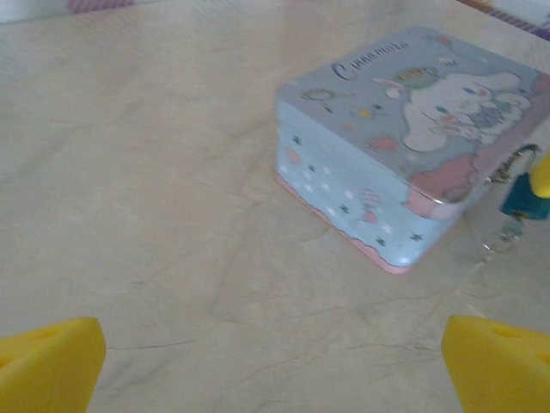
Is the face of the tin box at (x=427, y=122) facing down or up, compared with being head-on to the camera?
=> up
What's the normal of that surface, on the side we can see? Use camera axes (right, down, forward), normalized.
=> [0.04, -0.63, -0.77]
